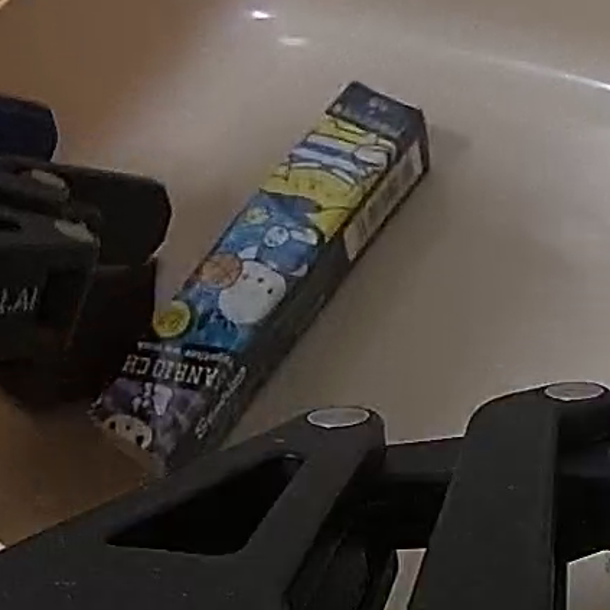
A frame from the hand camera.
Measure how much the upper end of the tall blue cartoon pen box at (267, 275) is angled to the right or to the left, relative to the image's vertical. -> 38° right
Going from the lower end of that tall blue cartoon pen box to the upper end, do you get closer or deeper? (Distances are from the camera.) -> deeper
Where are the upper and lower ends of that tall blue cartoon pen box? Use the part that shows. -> (408, 102) and (134, 453)
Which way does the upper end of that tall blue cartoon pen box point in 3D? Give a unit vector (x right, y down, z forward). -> (0.57, -0.73, 0.37)
